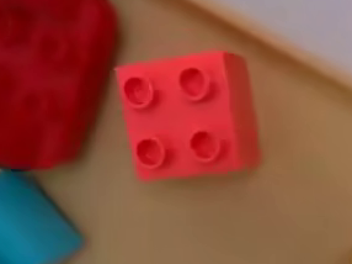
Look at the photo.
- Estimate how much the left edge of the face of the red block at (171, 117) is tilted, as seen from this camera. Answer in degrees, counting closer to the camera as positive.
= -25
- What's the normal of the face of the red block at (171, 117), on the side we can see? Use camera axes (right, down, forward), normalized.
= [-0.42, 0.06, -0.91]
